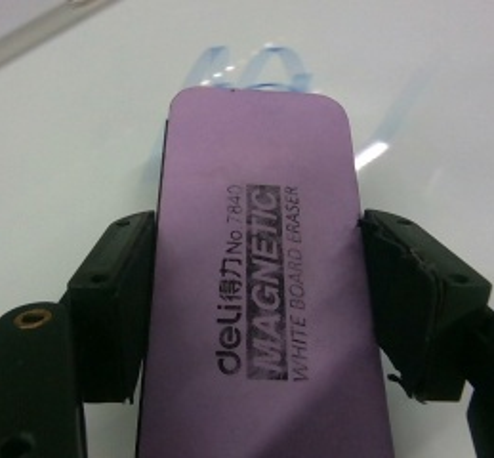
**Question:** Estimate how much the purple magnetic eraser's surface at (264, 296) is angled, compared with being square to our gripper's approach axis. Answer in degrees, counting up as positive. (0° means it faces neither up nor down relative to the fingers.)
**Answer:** 42

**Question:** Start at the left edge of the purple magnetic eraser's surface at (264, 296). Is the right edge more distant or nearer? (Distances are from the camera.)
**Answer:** more distant

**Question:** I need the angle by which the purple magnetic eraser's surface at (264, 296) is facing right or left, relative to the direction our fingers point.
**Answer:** right by 4 degrees

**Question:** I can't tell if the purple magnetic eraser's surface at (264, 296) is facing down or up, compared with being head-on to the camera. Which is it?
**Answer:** up

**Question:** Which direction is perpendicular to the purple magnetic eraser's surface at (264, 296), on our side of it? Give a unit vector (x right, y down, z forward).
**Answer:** [0.11, -0.42, -0.90]

